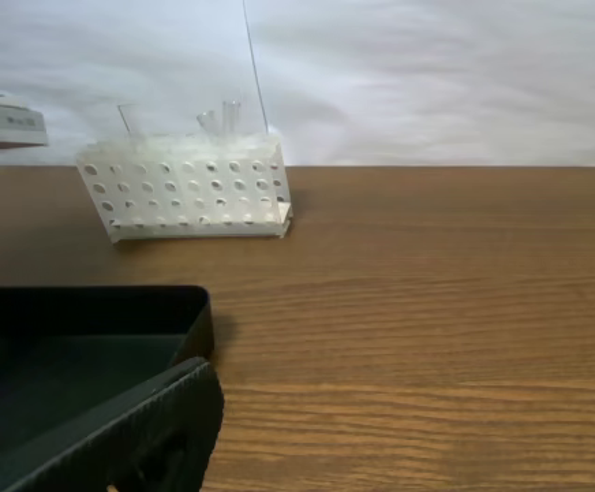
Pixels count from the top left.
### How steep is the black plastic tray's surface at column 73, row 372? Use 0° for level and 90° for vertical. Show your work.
Normal (right, down, forward): [-0.14, -0.84, -0.53]
Up: [-0.15, -0.84, -0.52]
Result: 1 deg

